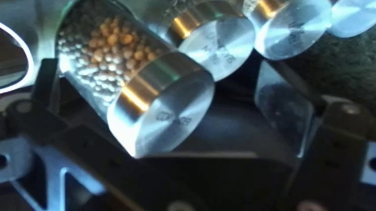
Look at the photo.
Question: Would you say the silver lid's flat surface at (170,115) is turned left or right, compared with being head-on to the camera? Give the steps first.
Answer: Normal (right, down, forward): [0.61, 0.59, -0.53]
Result: right

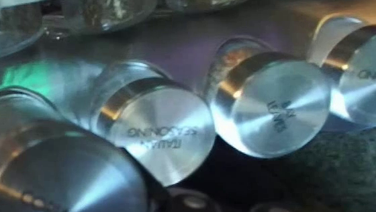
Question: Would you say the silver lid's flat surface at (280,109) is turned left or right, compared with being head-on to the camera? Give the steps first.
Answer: Normal (right, down, forward): [0.40, 0.29, -0.87]
Result: right

